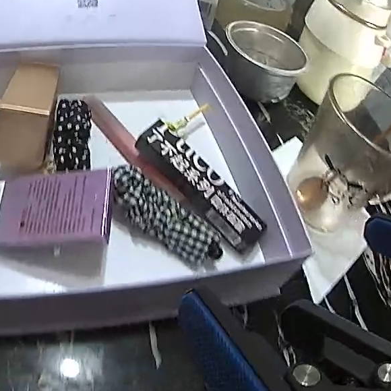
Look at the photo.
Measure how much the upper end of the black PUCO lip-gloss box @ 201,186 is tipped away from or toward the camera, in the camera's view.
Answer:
2 degrees away
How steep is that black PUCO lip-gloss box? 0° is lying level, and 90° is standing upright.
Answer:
11 degrees
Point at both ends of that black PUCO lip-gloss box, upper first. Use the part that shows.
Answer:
146,129 and 254,245
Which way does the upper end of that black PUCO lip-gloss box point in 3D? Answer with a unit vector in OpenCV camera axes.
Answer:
[-0.69, -0.72, 0.03]
